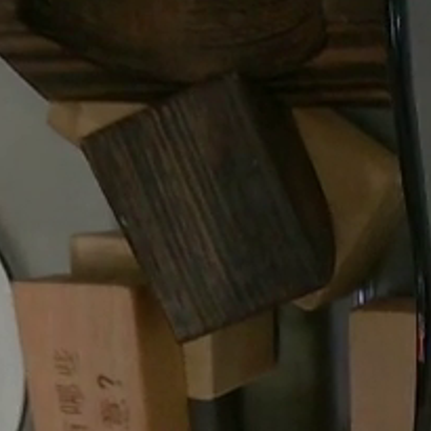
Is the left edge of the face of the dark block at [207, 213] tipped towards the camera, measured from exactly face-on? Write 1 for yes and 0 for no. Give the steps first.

Normal (right, down, forward): (-0.43, 0.06, -0.90)
Result: 0

